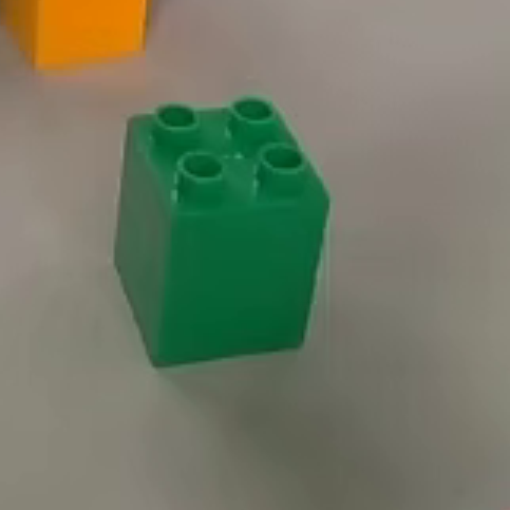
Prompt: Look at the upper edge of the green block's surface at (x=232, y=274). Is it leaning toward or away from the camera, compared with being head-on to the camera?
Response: toward the camera

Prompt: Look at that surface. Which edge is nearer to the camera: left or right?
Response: the left edge

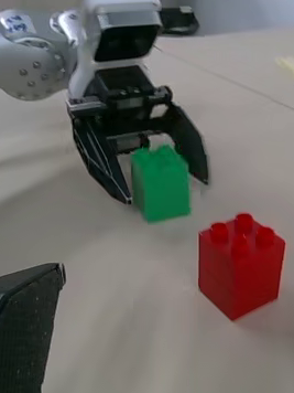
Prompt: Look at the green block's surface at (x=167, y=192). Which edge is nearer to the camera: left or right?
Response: the left edge

